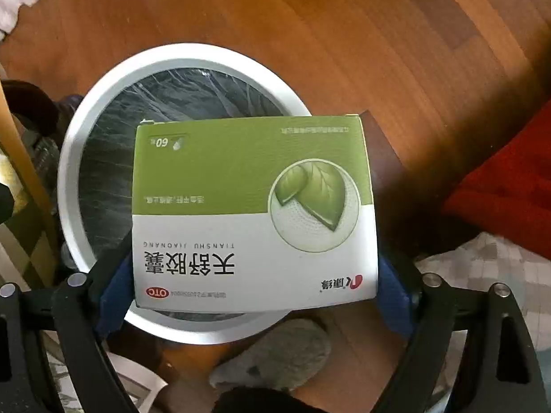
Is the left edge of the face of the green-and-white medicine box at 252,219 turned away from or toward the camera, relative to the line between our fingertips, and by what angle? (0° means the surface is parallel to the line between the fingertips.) Away by 1 deg
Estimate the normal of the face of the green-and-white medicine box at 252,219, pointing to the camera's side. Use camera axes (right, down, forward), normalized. [0.07, -0.04, -1.00]
